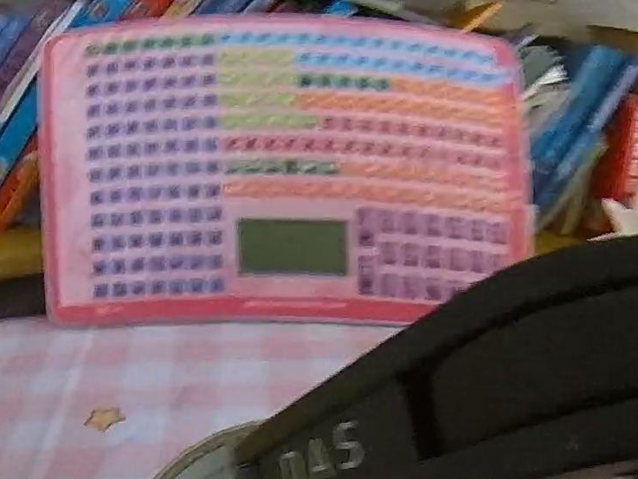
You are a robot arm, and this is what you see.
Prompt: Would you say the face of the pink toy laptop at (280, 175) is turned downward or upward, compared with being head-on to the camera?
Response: upward

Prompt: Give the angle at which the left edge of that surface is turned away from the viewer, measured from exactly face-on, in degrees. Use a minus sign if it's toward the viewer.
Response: -3

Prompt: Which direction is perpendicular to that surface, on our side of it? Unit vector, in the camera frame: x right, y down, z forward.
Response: (0.10, -0.11, -0.99)

